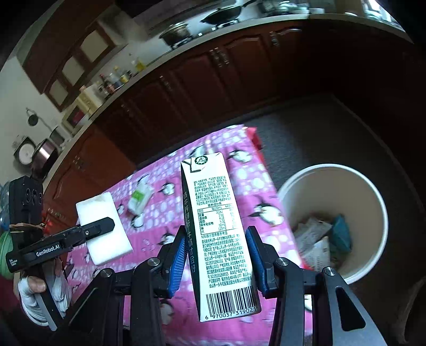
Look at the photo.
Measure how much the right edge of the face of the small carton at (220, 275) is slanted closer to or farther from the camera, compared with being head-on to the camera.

0°.

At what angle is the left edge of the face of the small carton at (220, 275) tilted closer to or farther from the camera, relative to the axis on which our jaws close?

Farther from the camera by 3°.

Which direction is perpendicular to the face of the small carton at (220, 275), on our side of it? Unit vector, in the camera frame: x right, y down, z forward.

[-0.05, -0.60, -0.80]

